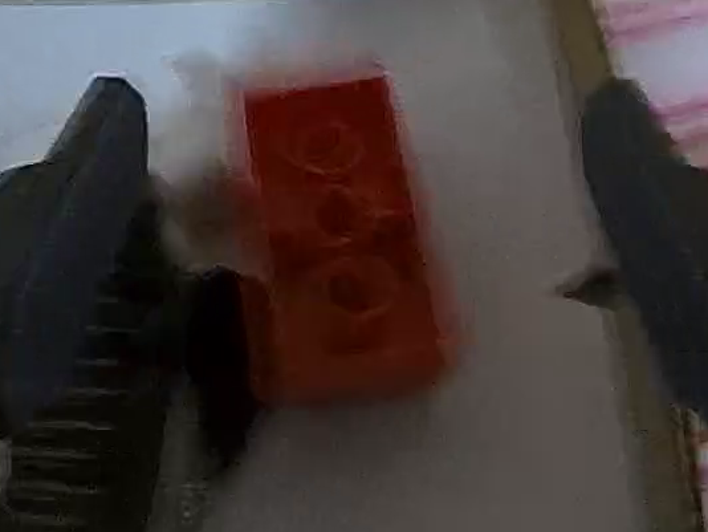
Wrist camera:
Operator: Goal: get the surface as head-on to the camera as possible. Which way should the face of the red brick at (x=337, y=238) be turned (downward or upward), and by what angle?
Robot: Turn it 27 degrees down.
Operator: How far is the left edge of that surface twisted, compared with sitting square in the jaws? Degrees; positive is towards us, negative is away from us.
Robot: -5
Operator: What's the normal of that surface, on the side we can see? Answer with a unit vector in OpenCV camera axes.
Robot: x=-0.10, y=-0.42, z=-0.90
